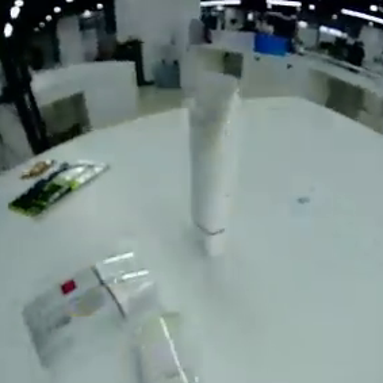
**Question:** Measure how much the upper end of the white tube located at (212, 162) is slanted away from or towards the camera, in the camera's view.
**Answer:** Towards by 30°

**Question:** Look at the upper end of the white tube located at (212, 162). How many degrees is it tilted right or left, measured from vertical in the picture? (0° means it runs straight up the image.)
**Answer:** Right by 2°

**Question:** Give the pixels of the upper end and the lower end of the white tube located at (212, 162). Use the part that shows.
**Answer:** (214, 72) and (209, 254)

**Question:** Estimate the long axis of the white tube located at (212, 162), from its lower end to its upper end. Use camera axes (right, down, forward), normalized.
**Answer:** x=-0.02, y=-0.84, z=-0.54

